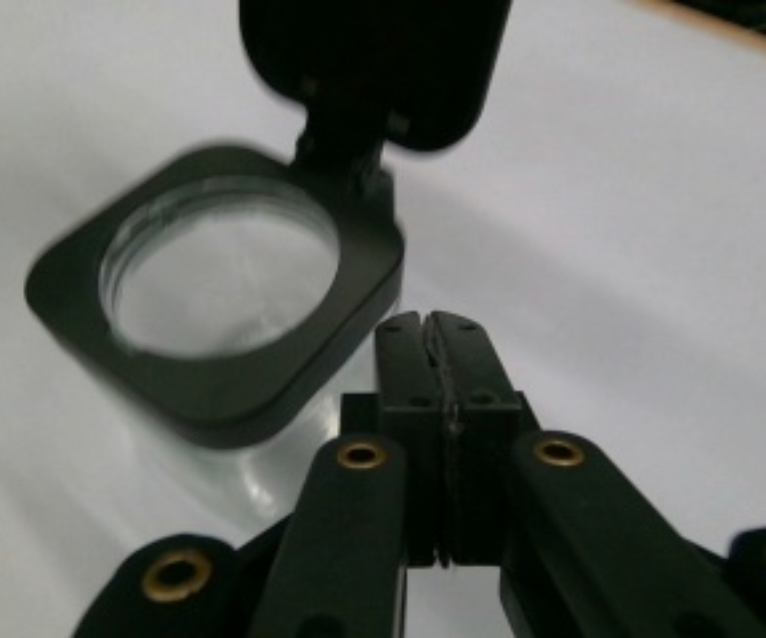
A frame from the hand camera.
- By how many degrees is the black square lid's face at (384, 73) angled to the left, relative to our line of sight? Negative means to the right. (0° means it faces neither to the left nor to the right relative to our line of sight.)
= 19
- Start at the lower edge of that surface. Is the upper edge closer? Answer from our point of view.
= Yes
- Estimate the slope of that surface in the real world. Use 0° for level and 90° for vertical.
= 70°
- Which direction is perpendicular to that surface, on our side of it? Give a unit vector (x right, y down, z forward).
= x=-0.33, y=0.51, z=-0.80
